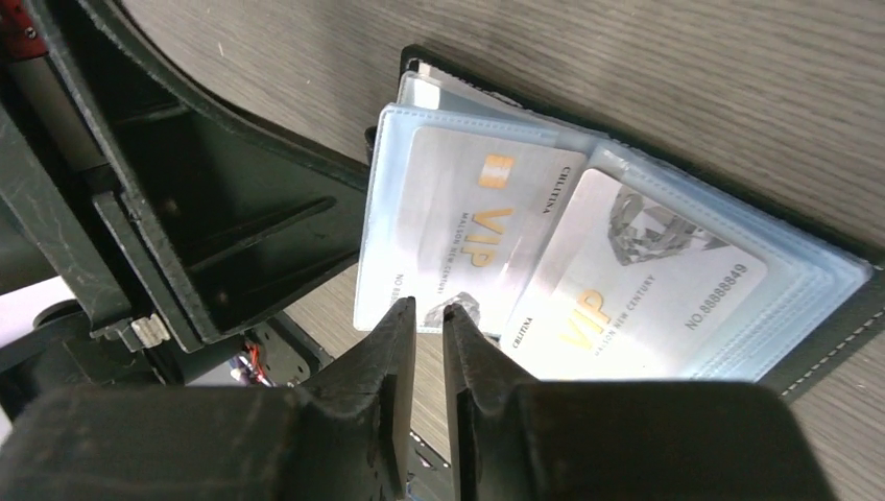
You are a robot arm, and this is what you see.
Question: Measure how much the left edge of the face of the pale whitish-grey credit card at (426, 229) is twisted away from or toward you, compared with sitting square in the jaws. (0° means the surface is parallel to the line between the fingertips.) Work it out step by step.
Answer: Normal (right, down, forward): x=-0.04, y=0.43, z=-0.90
Line between the fingertips: x=1.00, y=0.00, z=0.02
Result: 3 degrees away

